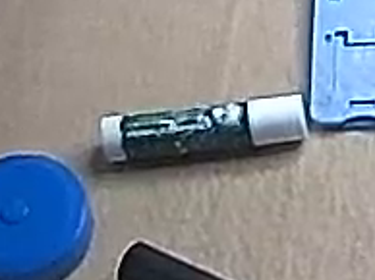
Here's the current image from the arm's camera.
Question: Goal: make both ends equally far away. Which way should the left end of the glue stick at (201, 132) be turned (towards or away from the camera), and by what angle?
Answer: Turn it towards the camera by 7°

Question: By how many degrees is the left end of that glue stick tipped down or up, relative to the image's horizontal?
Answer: Down by 7°

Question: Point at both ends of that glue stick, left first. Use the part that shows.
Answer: (96, 145) and (306, 117)

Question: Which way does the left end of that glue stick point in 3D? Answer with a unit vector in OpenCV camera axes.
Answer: x=-0.98, y=0.14, z=0.14

